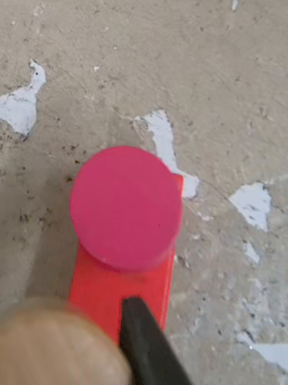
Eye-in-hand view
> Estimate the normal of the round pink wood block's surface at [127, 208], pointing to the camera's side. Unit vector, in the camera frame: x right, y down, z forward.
(0.00, -0.17, -0.99)
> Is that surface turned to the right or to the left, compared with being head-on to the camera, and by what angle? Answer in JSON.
{"direction": "left", "degrees": 2}
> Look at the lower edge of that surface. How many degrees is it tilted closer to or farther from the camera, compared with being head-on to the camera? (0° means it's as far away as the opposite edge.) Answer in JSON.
{"direction": "closer", "degrees": 8}
